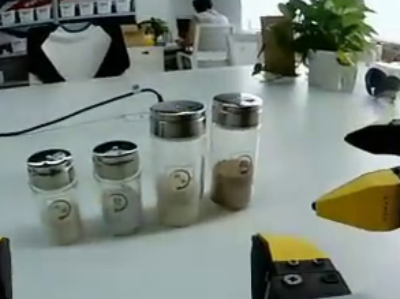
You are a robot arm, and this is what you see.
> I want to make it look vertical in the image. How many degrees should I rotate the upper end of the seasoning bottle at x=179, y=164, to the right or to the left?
0°.
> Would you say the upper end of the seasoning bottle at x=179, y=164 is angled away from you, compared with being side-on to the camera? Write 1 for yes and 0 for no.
0
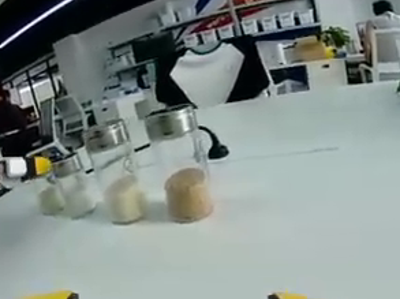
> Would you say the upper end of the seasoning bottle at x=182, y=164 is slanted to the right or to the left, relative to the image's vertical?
Left.
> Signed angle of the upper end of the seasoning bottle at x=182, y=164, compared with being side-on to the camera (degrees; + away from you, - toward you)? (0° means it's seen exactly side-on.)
-18
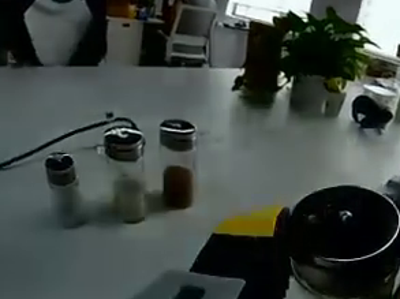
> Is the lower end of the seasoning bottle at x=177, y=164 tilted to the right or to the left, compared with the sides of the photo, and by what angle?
0°.
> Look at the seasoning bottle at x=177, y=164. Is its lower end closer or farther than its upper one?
Farther.
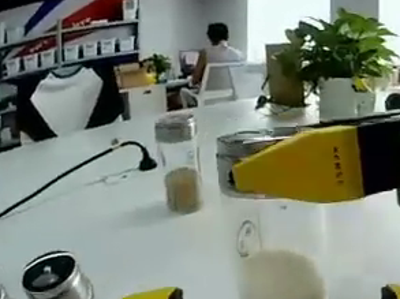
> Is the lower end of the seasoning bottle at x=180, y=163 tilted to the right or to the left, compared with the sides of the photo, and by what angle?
Right by 7°.
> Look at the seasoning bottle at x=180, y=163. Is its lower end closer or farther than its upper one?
Farther.
